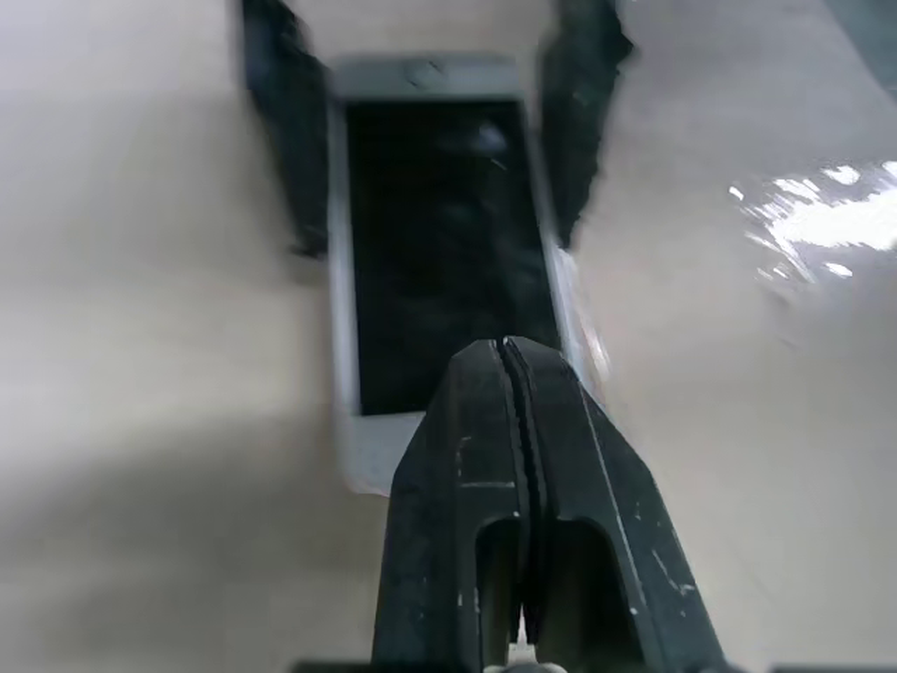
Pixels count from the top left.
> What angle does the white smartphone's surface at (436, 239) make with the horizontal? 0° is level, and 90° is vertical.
8°
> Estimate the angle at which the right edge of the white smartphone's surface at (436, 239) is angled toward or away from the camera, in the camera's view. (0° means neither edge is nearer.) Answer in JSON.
{"direction": "away", "degrees": 5}
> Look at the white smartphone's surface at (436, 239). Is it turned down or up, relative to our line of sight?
up
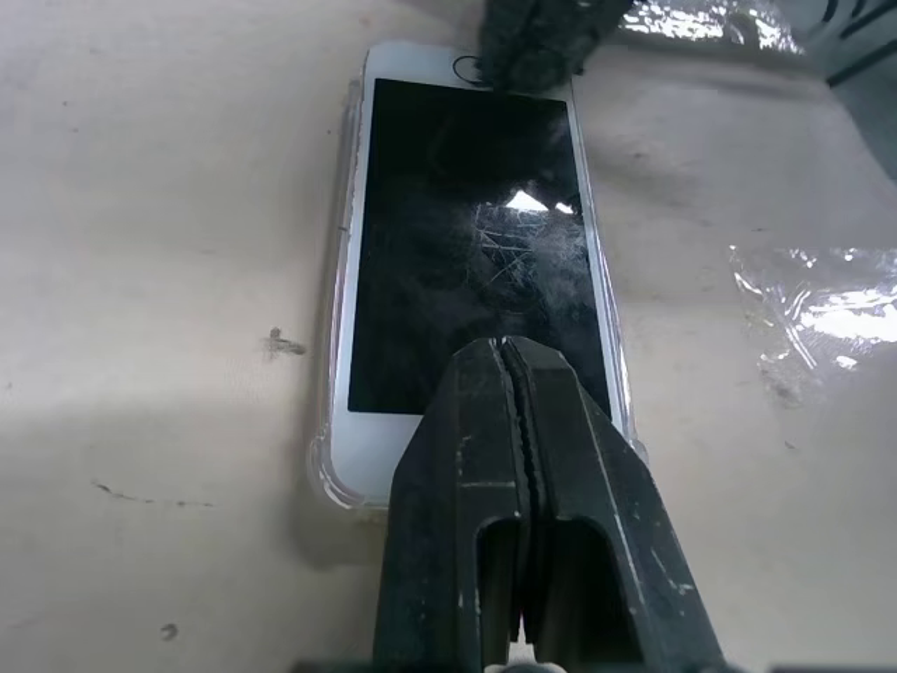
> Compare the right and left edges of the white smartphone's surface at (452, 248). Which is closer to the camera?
left
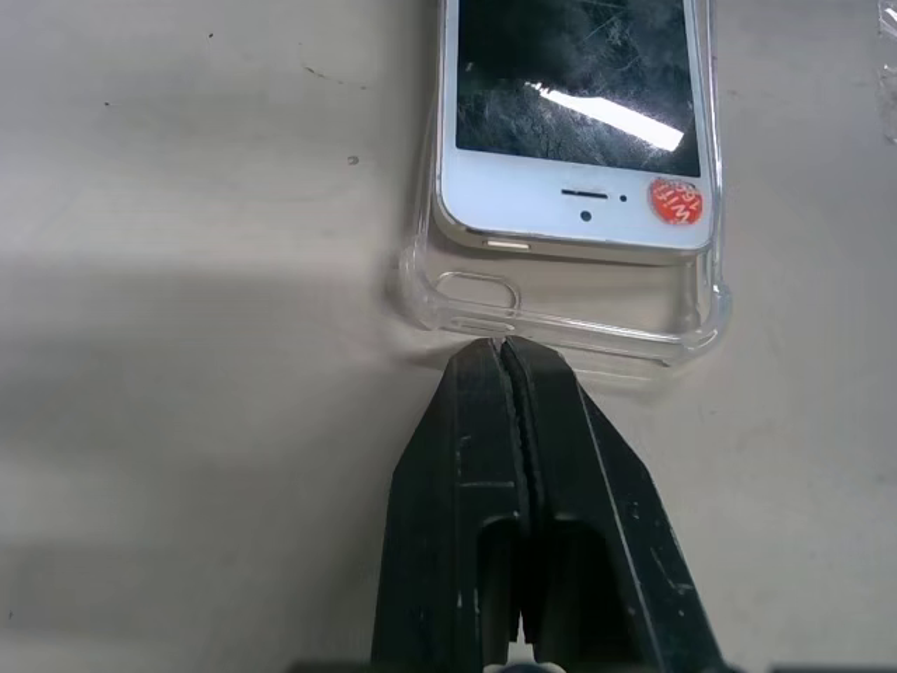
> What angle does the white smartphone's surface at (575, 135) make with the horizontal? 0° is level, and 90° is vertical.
5°
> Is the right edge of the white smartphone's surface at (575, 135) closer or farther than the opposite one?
farther
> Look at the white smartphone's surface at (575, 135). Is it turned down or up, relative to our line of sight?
up
